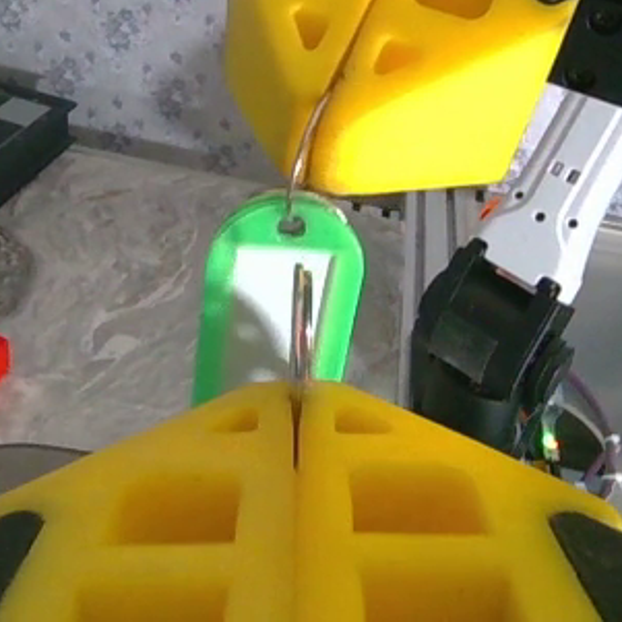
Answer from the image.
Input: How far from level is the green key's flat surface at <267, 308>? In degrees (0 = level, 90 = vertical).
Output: 83°
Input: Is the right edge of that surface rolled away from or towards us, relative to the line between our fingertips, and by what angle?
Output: Towards by 5°
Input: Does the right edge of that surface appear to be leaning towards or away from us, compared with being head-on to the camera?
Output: Towards
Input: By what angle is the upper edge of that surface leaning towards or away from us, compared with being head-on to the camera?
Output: Towards by 35°
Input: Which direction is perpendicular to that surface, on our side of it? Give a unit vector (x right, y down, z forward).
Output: x=-0.07, y=0.57, z=-0.82
